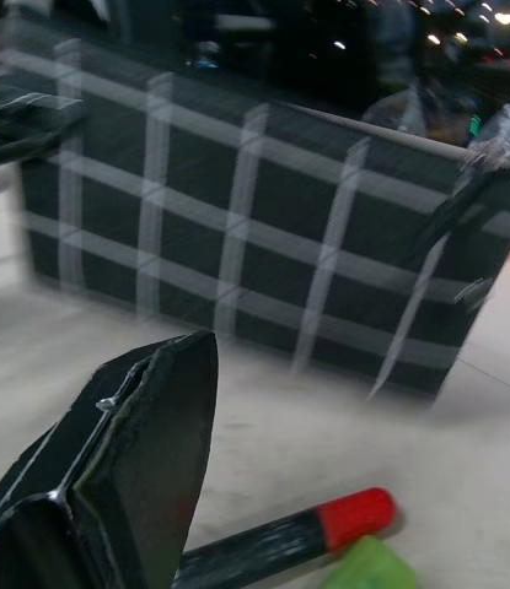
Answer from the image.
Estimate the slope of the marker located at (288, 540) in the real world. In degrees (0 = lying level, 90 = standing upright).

0 degrees

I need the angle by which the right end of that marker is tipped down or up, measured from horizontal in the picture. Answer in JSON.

{"direction": "up", "degrees": 18}

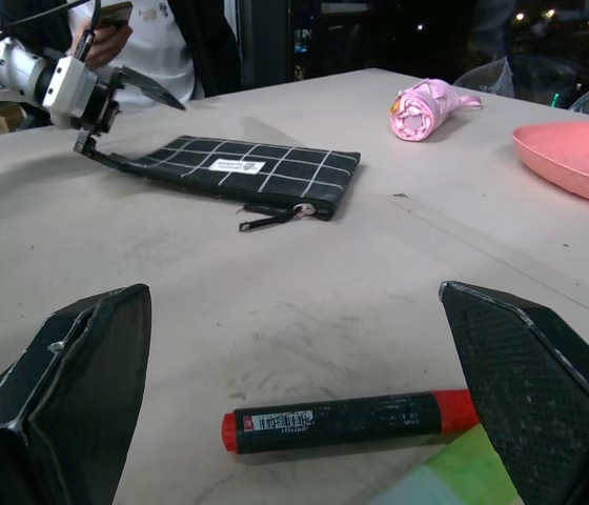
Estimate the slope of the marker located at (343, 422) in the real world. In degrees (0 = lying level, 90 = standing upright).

0 degrees

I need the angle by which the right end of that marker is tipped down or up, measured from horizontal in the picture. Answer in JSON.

{"direction": "up", "degrees": 6}

